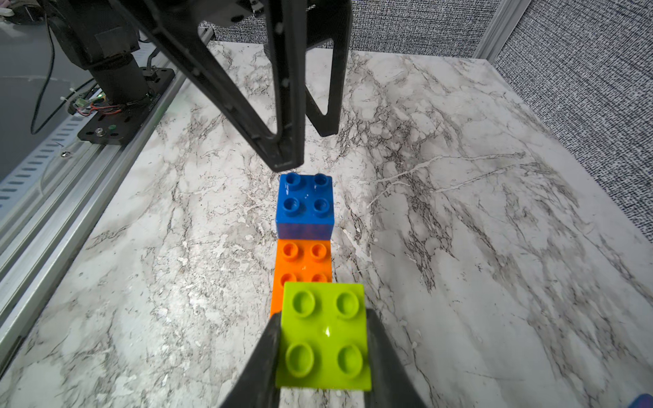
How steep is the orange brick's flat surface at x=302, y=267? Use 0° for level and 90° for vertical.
11°

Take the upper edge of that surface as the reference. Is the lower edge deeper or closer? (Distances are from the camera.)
closer

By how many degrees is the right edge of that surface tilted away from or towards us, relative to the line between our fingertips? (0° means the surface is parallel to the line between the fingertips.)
towards us by 6°

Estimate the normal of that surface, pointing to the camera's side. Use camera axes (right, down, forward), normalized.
[-0.07, -0.51, -0.86]

